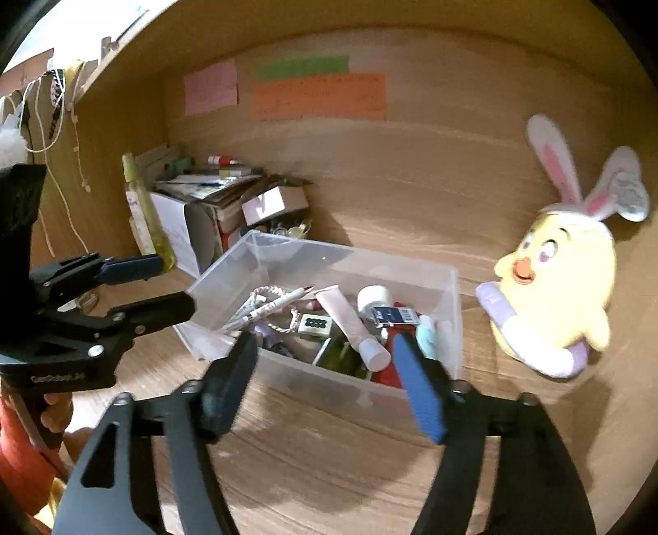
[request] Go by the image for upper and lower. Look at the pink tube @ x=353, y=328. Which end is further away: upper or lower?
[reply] The upper end.
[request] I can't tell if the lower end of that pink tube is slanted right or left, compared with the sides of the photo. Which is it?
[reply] Right.
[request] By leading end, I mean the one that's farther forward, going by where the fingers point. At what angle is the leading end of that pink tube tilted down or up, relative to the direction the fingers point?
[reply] 6 degrees up.
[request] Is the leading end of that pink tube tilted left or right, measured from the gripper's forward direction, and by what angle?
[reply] 16 degrees left.
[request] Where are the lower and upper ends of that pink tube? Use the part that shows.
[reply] x=383, y=369 and x=323, y=287
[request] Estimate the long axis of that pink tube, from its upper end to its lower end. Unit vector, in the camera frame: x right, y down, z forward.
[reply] [0.30, 0.32, -0.90]
